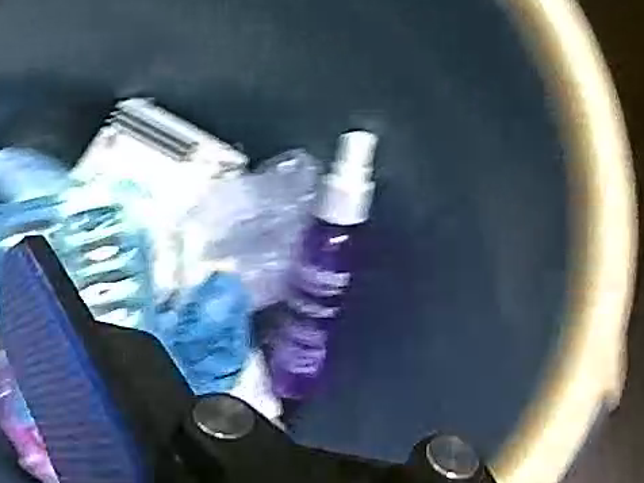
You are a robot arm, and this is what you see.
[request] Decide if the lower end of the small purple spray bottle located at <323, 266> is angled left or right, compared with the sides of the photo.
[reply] left
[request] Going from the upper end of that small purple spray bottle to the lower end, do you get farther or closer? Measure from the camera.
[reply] farther
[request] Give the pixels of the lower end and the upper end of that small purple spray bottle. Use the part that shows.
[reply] <277, 399> and <358, 129>
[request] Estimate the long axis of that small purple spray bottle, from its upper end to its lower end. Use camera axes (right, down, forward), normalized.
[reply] (-0.26, 0.94, 0.22)
